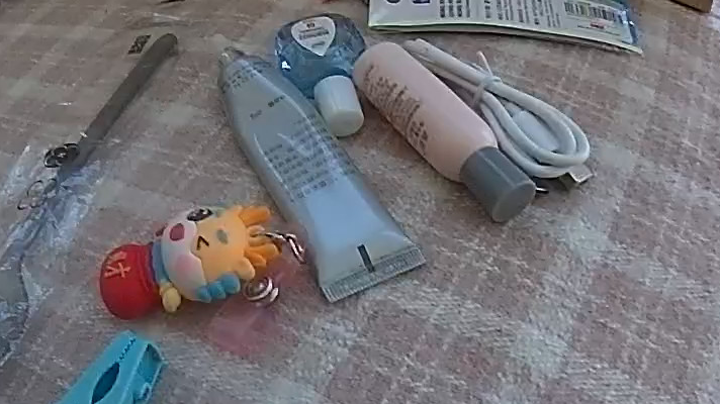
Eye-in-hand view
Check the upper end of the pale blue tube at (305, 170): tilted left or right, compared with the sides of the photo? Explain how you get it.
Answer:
Ends: upper (228, 51); lower (379, 292)
Result: Left.
